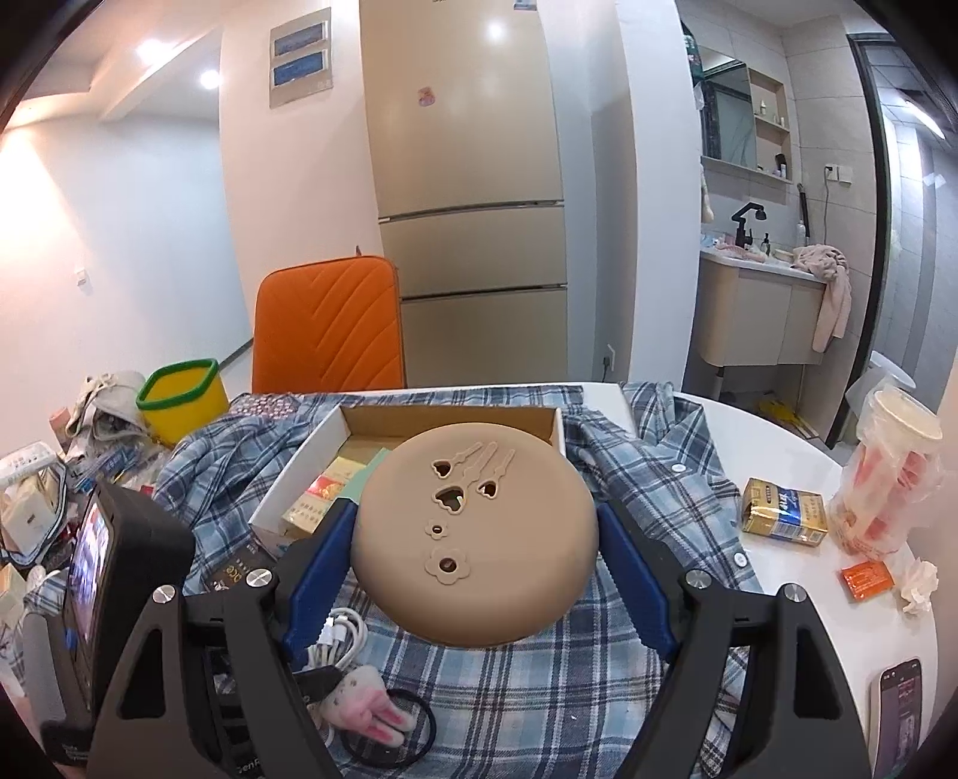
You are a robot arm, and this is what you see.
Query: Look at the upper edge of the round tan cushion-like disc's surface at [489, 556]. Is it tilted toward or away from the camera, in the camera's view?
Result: away
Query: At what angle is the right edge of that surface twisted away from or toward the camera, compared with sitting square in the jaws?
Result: toward by 1 deg
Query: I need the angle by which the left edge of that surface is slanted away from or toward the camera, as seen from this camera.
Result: toward by 1 deg
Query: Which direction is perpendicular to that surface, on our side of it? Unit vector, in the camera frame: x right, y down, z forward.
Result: x=-0.01, y=-0.77, z=-0.63
